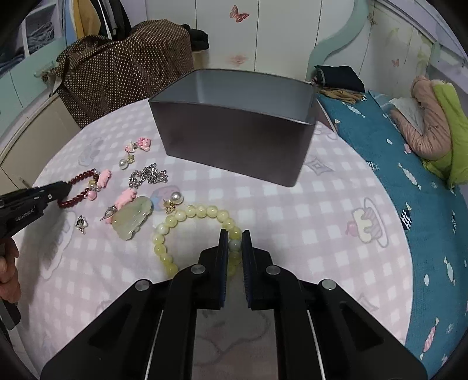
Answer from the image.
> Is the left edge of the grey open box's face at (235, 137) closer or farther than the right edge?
Farther
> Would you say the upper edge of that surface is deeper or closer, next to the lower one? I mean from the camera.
Closer
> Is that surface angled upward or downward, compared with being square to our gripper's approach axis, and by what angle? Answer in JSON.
{"direction": "down", "degrees": 40}
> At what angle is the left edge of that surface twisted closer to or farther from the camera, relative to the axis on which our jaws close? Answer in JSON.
{"direction": "farther", "degrees": 21}
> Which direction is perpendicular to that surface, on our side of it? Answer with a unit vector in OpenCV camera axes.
(-0.35, 0.77, -0.54)
